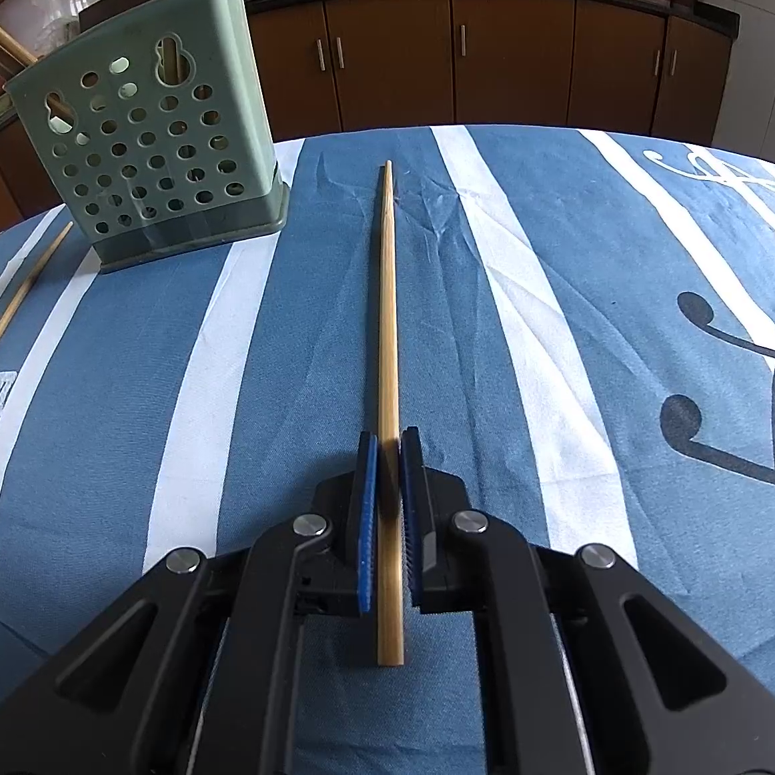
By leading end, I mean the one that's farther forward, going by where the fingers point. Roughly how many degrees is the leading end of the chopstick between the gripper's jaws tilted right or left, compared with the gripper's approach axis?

0 deg

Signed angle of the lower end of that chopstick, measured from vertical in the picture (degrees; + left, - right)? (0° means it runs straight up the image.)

0

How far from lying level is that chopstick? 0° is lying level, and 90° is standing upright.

1 deg

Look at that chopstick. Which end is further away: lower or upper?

upper

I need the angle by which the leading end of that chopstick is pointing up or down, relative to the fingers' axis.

36 deg up

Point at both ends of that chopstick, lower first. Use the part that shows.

(x=390, y=666) and (x=387, y=160)

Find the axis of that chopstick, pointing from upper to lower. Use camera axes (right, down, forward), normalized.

(0.00, 0.84, -0.54)

